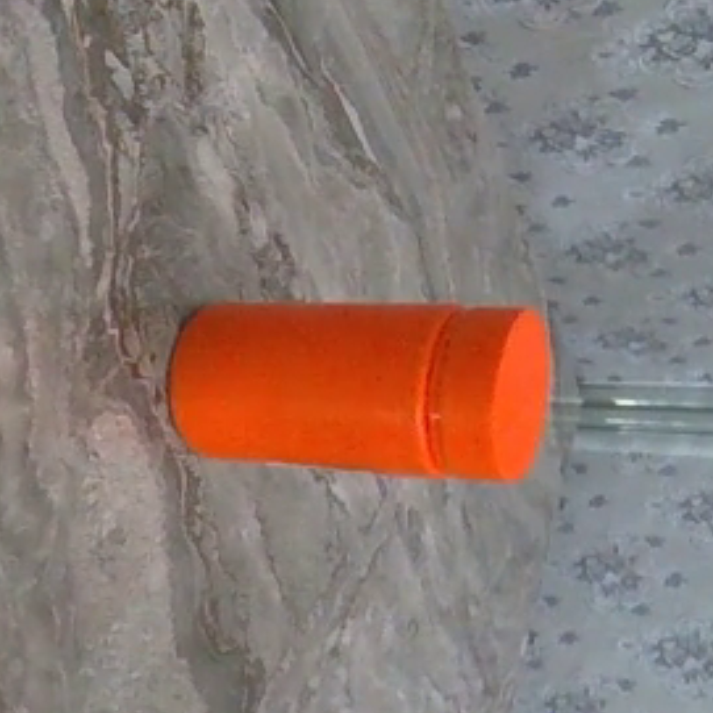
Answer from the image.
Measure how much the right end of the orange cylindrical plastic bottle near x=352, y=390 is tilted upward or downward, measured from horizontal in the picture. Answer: down by 3°
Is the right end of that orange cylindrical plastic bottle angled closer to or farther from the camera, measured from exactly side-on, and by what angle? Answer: closer by 26°
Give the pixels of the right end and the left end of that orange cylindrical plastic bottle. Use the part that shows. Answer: x=548, y=400 and x=170, y=381
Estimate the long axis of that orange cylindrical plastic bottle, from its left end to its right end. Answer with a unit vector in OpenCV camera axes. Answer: x=0.90, y=0.04, z=-0.43
